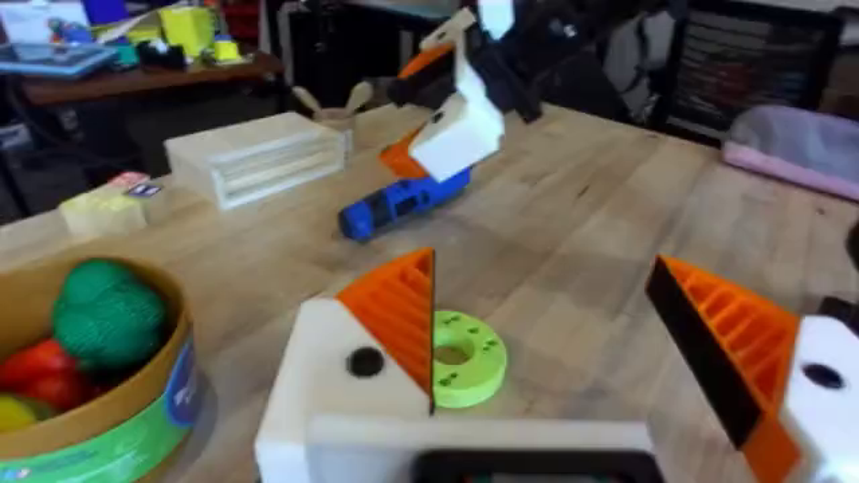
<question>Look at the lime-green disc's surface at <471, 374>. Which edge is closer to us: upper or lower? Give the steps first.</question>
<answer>Normal (right, down, forward): x=0.10, y=-0.82, z=-0.56
Result: lower</answer>
